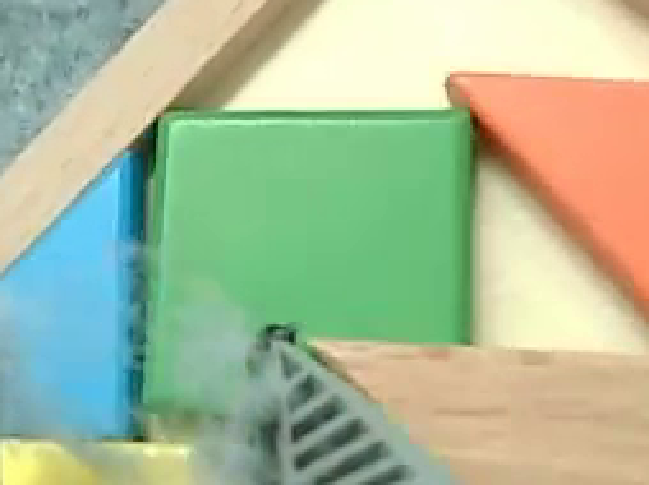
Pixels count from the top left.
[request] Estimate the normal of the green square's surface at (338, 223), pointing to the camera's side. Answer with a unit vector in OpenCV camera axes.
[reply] x=-0.05, y=-0.18, z=-0.98
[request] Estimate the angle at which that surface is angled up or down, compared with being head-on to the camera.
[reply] 12° up
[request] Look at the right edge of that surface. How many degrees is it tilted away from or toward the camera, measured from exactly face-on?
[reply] 2° toward
